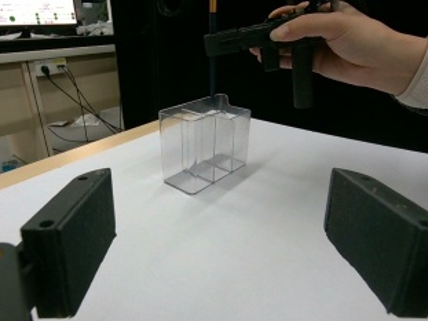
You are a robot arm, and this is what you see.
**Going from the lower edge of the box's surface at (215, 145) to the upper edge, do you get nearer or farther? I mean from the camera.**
Nearer.

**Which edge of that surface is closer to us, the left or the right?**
Left.

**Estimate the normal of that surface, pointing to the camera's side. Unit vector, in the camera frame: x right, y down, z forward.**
[0.75, 0.33, -0.57]

